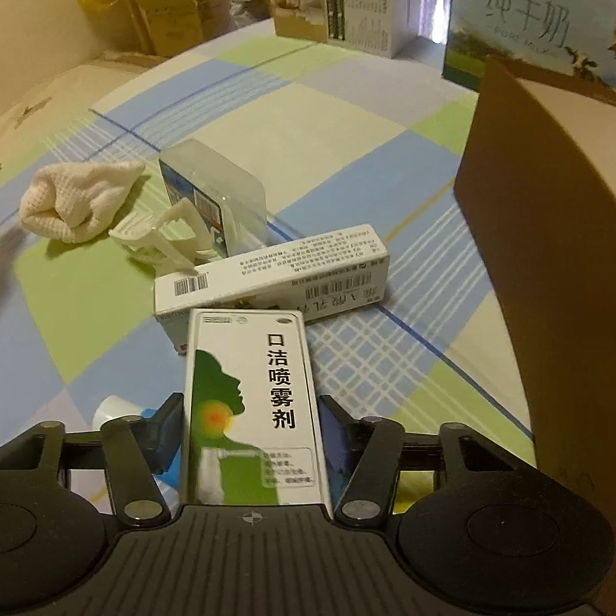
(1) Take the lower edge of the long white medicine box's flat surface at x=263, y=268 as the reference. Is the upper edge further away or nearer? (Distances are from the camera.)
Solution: Further away
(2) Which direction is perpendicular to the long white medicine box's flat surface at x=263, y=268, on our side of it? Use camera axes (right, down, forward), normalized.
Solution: x=-0.01, y=-0.52, z=-0.85
